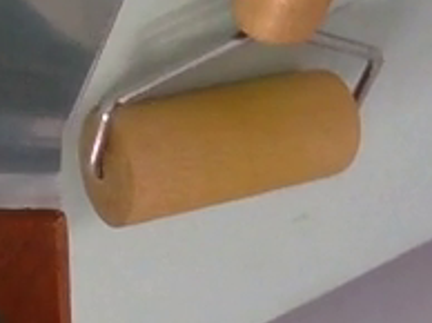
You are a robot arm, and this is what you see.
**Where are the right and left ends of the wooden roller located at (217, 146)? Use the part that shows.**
(360, 116) and (83, 175)

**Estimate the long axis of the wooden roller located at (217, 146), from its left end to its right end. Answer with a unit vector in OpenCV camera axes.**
(0.83, -0.18, 0.53)

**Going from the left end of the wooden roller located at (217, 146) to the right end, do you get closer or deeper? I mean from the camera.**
deeper

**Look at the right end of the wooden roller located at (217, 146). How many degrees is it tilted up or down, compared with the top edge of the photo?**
12 degrees up

